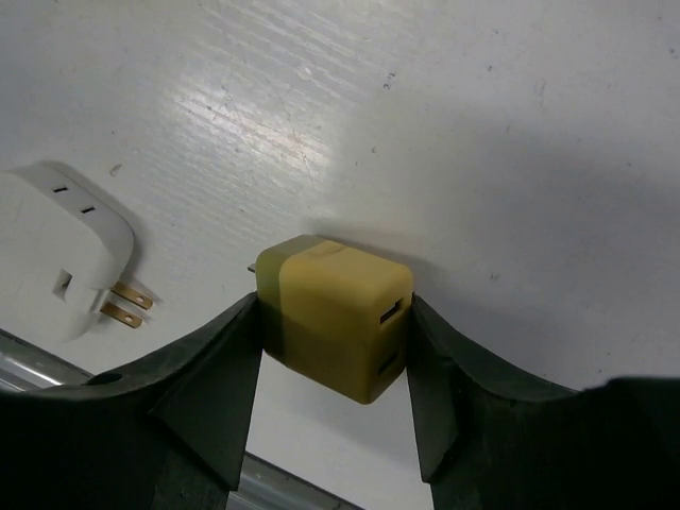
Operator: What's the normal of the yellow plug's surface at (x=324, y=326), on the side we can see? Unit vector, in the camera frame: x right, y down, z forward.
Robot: (-0.55, 0.32, -0.77)
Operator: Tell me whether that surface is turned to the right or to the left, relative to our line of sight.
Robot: left
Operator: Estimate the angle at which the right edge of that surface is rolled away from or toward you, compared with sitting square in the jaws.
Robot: 31 degrees toward
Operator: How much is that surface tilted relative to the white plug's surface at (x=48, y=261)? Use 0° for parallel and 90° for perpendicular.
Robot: 21 degrees
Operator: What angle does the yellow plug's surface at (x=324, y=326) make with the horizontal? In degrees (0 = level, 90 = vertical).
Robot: 21 degrees
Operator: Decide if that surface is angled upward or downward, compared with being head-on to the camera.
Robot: down
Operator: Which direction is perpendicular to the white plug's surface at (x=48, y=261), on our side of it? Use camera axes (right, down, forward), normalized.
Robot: (-0.21, 0.38, -0.90)
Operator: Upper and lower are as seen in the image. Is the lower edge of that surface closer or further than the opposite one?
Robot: further
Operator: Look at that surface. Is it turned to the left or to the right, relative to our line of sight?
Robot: left
